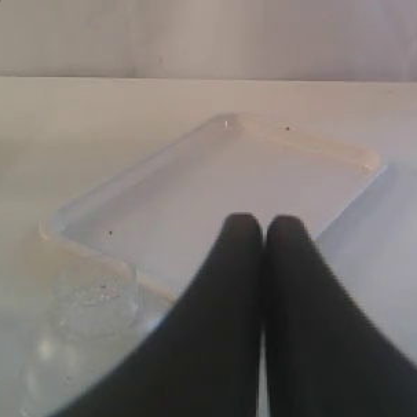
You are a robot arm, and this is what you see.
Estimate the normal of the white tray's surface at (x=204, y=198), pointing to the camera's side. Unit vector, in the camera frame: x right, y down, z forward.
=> [-0.05, -0.84, -0.53]
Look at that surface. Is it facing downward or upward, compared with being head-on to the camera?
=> upward
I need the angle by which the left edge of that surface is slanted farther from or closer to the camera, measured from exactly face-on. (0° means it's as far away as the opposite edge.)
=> 6 deg farther from the camera
